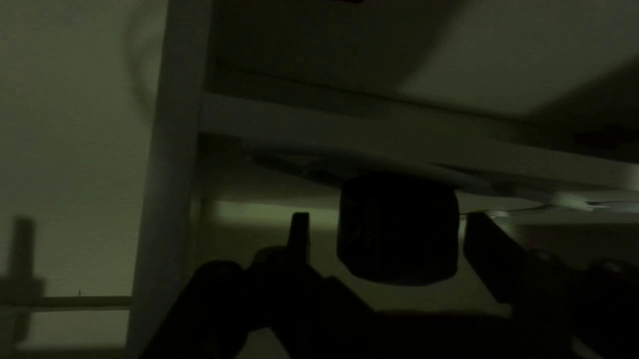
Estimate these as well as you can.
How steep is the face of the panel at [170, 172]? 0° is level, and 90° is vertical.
90 degrees

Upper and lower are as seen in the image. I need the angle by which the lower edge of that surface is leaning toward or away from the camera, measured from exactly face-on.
7 degrees toward the camera

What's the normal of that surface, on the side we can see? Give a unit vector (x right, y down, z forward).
(0.29, -0.10, -0.95)

